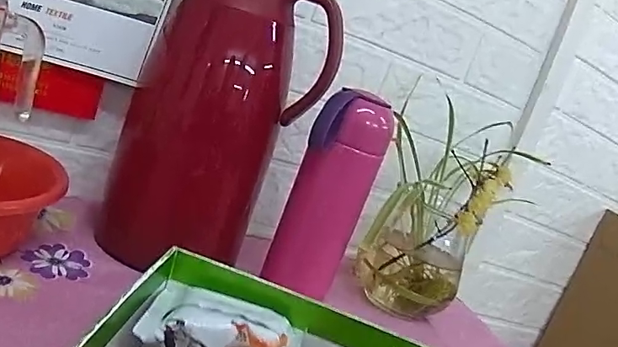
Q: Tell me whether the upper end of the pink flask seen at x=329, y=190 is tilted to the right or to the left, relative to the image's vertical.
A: To the right
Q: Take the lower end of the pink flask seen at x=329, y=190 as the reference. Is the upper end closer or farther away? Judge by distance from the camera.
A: Closer
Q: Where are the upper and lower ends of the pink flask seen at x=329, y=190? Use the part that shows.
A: x=365, y=91 and x=292, y=290
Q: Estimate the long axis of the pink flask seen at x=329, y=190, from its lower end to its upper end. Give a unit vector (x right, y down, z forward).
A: x=0.32, y=-0.92, z=-0.22
